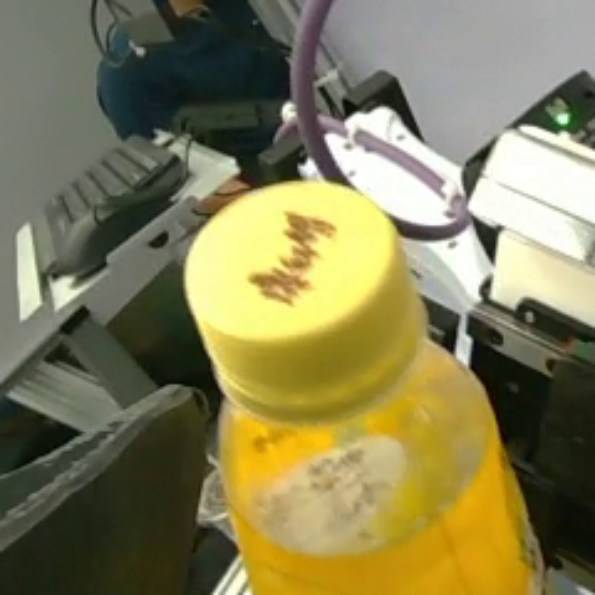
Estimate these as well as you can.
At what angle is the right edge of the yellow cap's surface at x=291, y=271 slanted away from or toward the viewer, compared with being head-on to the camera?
15 deg toward the viewer.
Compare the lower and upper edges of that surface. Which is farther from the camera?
The upper edge.
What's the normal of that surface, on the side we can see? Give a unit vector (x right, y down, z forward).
(-0.20, -0.60, -0.78)
